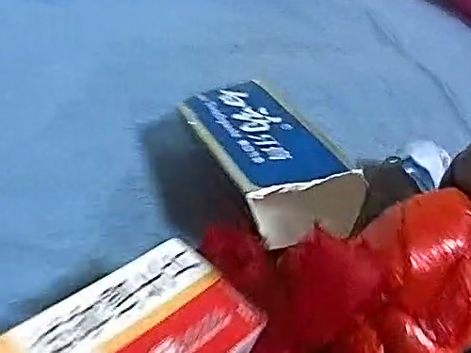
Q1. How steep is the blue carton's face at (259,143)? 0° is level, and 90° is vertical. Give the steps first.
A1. Normal (right, down, forward): [0.13, -0.79, -0.59]
Up: [0.21, -0.74, -0.64]
Result: 6°

